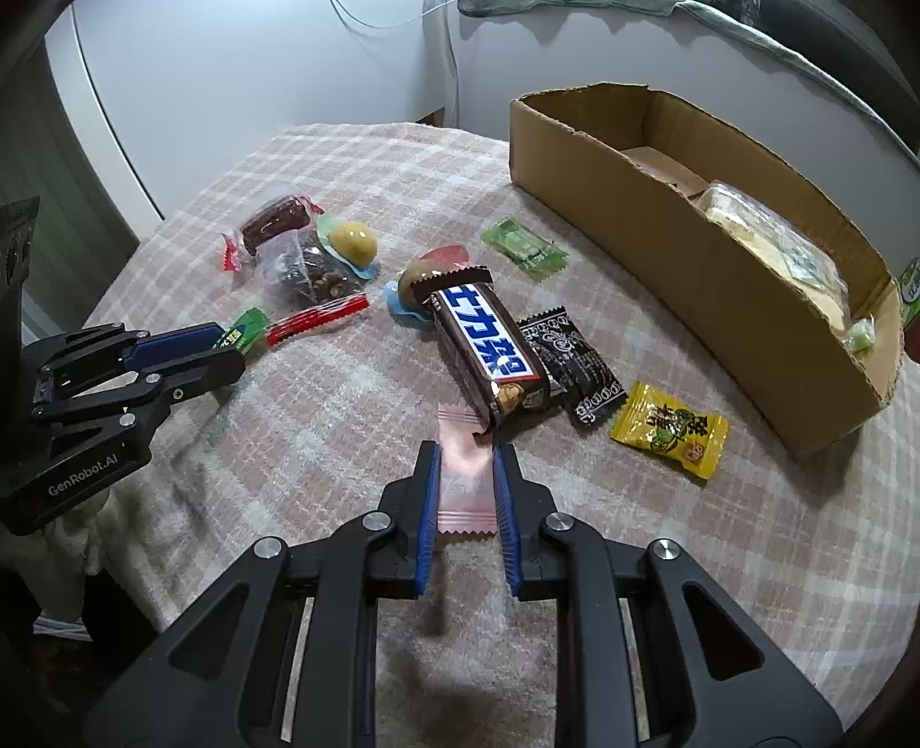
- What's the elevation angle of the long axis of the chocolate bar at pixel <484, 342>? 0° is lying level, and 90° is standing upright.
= 1°
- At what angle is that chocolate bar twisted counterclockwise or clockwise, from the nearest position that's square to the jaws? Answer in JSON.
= {"direction": "CCW", "degrees": 29}
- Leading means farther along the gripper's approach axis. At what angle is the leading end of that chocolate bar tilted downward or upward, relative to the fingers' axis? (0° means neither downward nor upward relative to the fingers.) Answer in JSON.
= {"direction": "up", "degrees": 42}
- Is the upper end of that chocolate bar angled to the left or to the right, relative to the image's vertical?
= Left
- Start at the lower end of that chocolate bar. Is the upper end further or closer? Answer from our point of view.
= Further
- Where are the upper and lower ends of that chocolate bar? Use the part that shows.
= <444, 264> and <523, 420>
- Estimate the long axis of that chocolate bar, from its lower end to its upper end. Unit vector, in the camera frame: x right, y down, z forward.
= x=-0.35, y=-0.80, z=0.49
